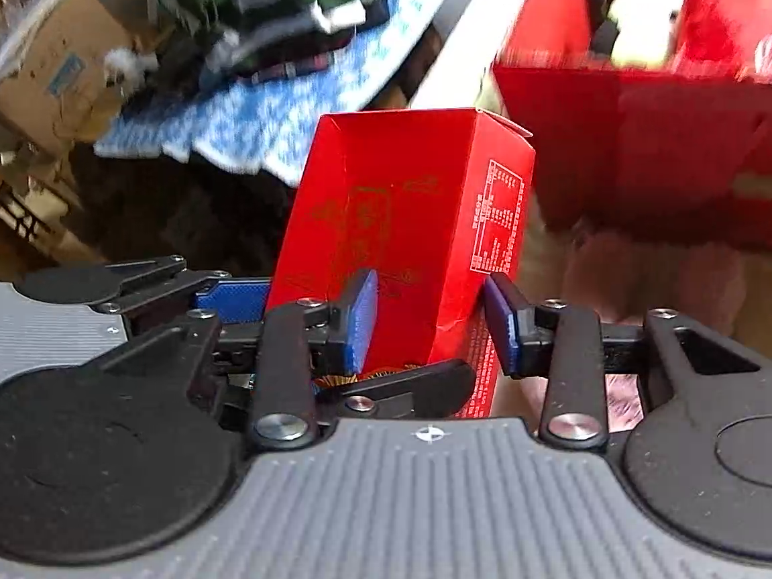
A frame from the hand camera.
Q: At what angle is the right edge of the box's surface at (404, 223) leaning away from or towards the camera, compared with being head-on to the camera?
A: Towards by 41°.
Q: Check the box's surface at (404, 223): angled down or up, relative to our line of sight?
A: Up.
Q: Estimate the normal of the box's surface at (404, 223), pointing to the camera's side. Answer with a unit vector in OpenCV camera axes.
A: x=-0.67, y=-0.09, z=-0.74
